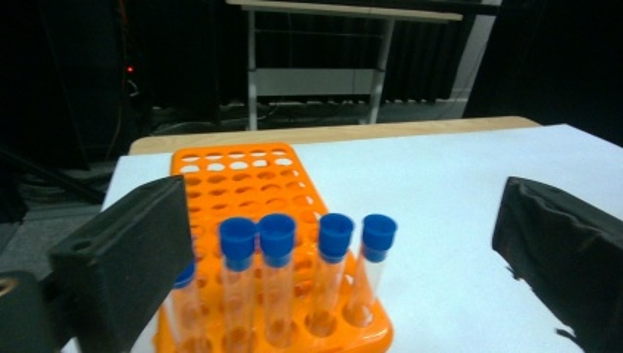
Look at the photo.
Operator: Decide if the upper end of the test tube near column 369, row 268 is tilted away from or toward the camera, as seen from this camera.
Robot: Toward.
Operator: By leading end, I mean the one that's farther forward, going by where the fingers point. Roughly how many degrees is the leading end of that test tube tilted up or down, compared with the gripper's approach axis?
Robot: Down by 73°.
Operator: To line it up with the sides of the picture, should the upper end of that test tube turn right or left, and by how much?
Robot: Turn it left by 15°.
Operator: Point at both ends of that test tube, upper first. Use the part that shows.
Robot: column 383, row 215 and column 354, row 325
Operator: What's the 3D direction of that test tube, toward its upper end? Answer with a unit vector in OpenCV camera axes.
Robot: [0.06, -0.82, -0.57]
